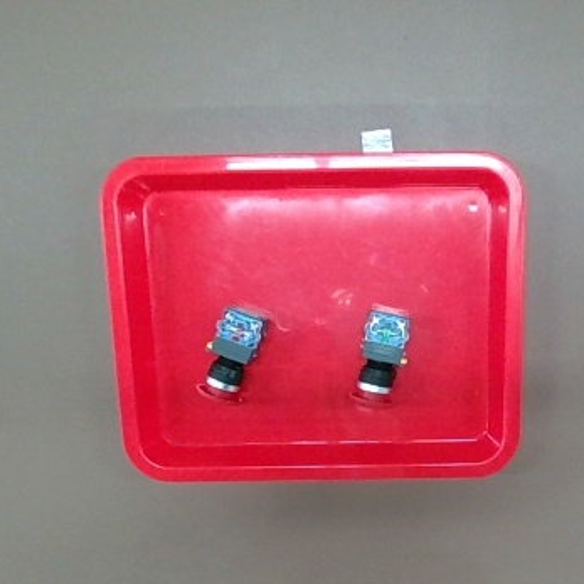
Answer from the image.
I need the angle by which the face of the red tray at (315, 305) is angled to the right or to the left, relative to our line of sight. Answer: 5° to the left
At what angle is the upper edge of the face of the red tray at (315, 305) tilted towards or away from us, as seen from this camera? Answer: 5° towards us
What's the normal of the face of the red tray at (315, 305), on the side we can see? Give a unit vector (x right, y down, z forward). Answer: [-0.13, 0.06, -0.99]
